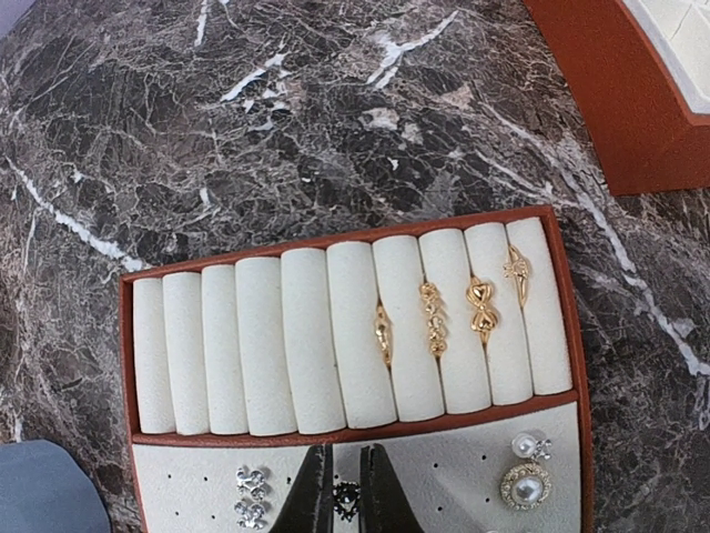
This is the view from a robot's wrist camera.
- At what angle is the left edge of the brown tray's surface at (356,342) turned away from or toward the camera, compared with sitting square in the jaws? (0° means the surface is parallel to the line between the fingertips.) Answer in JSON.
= {"direction": "away", "degrees": 8}
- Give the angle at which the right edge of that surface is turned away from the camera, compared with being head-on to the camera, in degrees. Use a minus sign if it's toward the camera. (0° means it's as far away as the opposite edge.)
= -7
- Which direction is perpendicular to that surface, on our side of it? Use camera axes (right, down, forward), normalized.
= (-0.12, -0.22, -0.97)
